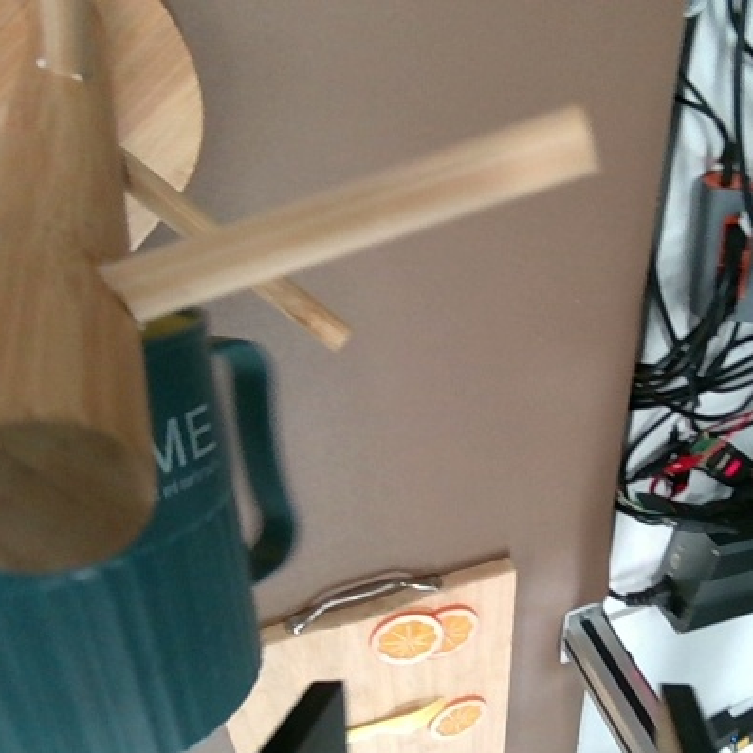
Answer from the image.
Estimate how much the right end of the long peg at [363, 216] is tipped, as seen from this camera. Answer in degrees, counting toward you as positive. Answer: 15
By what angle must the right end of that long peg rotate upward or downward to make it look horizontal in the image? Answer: Turn it down by 18°
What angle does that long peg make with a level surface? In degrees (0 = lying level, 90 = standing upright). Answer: 19°
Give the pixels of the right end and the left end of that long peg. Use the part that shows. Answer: [595, 139] and [115, 300]
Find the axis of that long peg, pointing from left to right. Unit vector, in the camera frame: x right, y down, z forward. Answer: [0.91, -0.30, -0.29]
